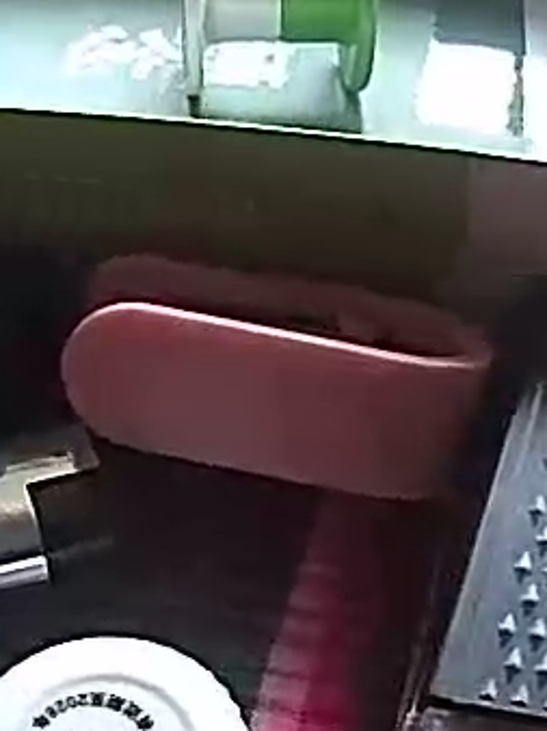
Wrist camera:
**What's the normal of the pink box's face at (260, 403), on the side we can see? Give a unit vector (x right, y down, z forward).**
x=-0.11, y=0.38, z=-0.92

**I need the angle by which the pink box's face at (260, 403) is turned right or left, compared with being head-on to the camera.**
Left by 7 degrees.

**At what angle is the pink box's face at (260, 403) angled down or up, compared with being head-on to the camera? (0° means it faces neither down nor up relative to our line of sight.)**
Down by 24 degrees.

